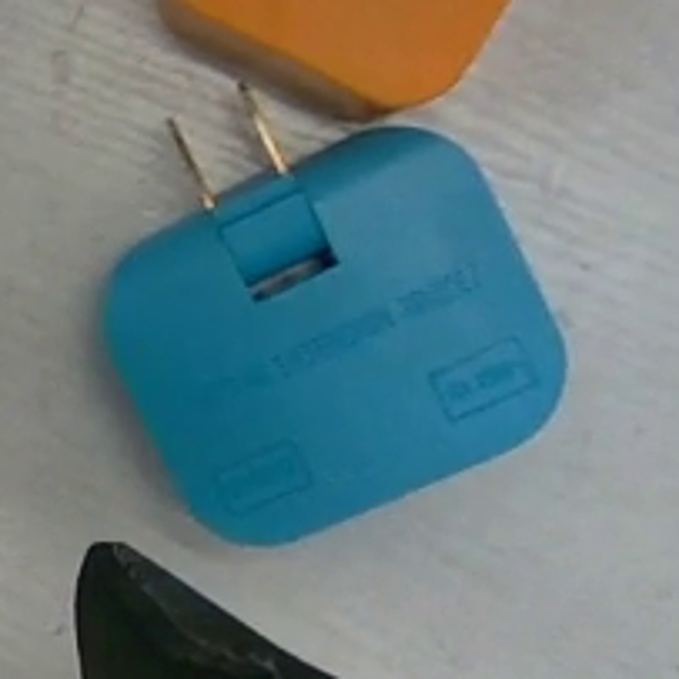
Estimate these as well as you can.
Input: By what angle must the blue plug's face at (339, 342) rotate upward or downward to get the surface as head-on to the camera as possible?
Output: Turn it 5° up
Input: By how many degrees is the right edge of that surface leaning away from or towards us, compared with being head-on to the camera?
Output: 7° away
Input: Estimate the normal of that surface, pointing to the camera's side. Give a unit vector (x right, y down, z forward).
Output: x=0.12, y=0.08, z=-0.99
